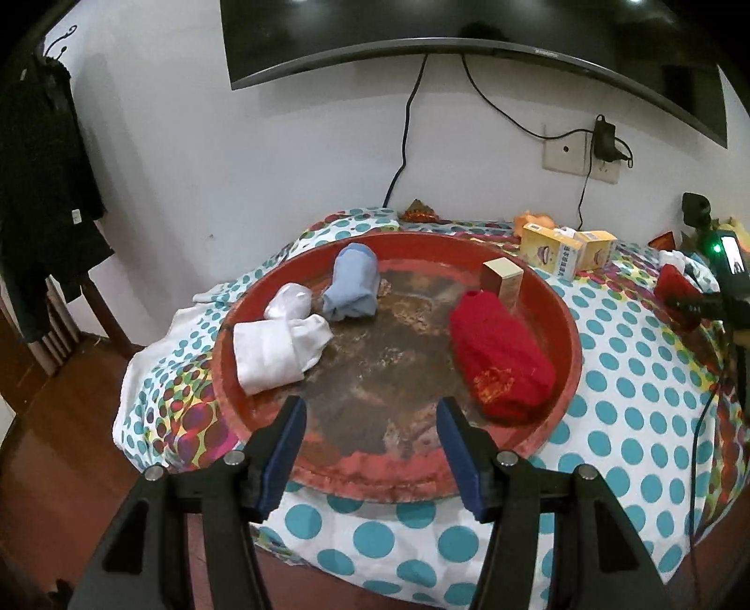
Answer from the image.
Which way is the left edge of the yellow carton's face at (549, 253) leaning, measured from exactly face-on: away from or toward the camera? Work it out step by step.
Normal (right, down, forward): (-0.77, 0.45, -0.46)
Result: away from the camera
